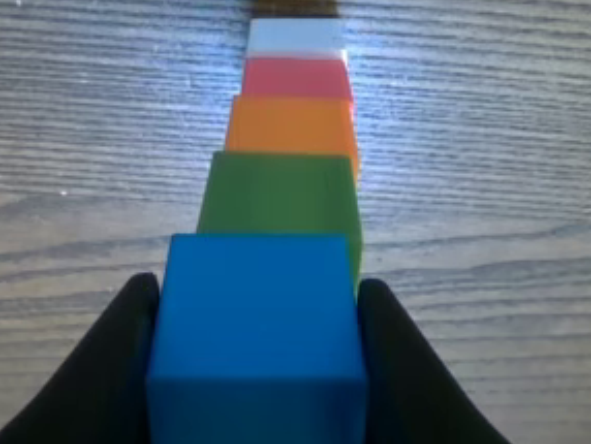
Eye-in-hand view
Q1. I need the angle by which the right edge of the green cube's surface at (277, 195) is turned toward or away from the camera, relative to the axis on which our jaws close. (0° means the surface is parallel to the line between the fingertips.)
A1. toward by 3°

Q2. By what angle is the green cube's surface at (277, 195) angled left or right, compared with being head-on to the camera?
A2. left by 1°

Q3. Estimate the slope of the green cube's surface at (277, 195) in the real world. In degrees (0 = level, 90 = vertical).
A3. 78°

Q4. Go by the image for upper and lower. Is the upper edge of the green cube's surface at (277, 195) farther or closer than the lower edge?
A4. farther

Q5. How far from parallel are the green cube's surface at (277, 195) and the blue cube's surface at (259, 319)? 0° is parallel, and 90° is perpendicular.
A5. 4°

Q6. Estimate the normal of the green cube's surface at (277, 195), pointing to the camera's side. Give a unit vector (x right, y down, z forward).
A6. (0.00, -0.70, -0.72)

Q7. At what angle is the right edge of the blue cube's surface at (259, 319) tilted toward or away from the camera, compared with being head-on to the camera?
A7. 0°

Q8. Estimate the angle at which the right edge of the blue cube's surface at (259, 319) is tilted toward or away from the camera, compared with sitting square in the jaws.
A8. toward by 1°

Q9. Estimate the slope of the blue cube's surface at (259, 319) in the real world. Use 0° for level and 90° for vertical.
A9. 82°

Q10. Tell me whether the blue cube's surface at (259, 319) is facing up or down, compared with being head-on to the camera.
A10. up

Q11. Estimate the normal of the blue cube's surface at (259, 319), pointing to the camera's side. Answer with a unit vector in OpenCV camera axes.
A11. (0.04, -0.74, -0.67)

